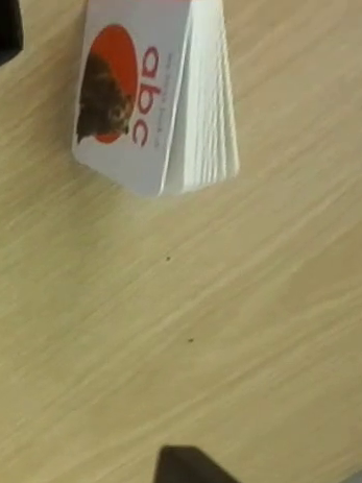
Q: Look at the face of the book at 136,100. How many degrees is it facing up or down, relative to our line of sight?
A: 6 deg down.
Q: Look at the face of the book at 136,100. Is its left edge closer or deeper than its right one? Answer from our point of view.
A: Deeper.
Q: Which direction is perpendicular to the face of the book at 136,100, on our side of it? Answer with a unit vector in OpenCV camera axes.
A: [-0.86, 0.09, -0.51]
